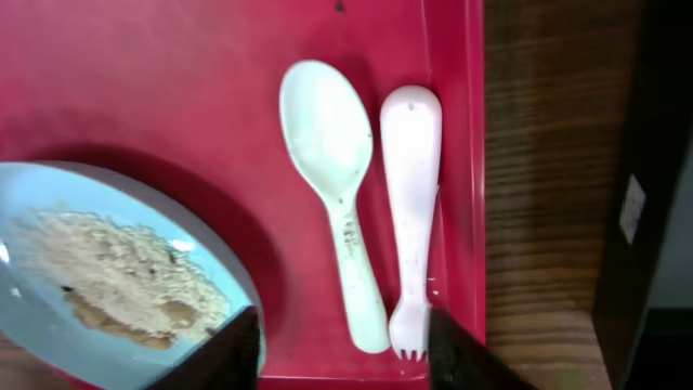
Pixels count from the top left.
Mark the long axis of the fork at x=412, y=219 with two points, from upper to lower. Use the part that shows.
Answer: x=411, y=85 and x=413, y=359
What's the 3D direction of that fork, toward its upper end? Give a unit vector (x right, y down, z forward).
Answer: x=-0.11, y=-0.84, z=-0.54
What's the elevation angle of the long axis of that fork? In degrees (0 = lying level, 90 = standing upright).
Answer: 2 degrees.
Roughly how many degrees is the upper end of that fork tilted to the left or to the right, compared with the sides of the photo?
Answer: 0 degrees.
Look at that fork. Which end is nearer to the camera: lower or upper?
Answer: The upper end.
